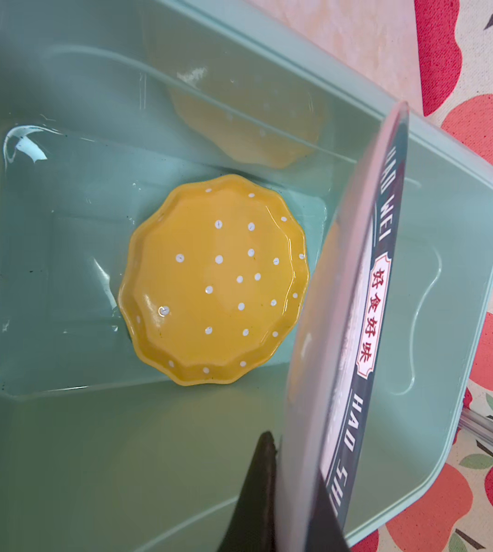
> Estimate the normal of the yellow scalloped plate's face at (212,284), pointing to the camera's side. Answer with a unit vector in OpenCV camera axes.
x=0.48, y=0.23, z=-0.85
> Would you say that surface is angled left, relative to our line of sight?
no
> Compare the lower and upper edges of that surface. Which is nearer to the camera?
the upper edge
